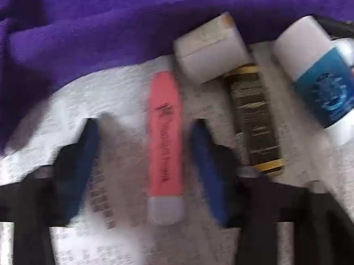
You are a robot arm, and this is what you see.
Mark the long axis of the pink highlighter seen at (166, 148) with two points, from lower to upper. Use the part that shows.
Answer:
(164, 225) and (166, 71)
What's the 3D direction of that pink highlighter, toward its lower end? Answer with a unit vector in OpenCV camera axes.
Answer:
(0.01, 0.98, -0.18)
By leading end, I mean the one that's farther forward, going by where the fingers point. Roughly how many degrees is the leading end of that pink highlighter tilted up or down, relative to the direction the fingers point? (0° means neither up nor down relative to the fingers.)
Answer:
48° up
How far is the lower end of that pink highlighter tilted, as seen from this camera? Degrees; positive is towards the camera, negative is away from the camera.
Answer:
8
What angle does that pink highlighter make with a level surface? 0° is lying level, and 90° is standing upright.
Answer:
3°
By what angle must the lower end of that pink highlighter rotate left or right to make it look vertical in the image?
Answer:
turn it 1° right
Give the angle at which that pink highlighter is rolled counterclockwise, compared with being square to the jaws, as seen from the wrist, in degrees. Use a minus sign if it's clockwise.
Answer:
-2
